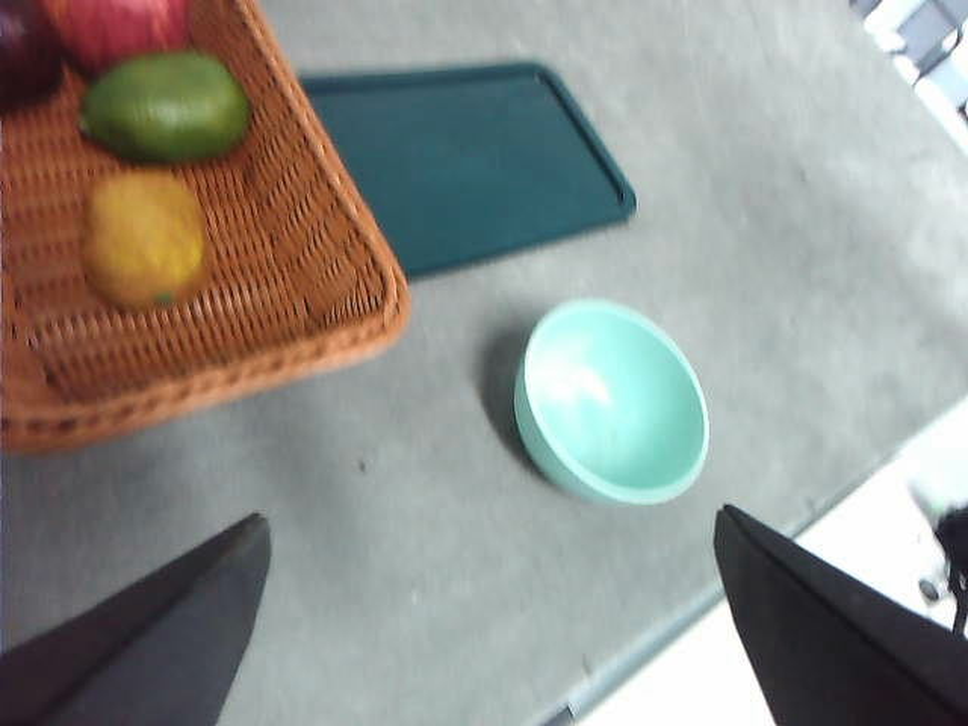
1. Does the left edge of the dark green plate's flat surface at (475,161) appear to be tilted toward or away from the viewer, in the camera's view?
Toward the viewer
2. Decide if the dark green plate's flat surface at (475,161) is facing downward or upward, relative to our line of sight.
Upward
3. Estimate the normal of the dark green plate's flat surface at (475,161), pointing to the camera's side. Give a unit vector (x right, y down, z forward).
[0.39, -0.45, -0.81]
